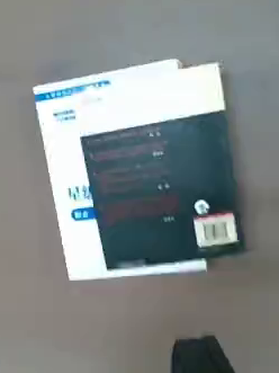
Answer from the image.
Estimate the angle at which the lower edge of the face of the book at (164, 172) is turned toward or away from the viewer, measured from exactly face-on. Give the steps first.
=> Normal (right, down, forward): (-0.14, 0.13, -0.98)
Result: away from the viewer by 6 degrees
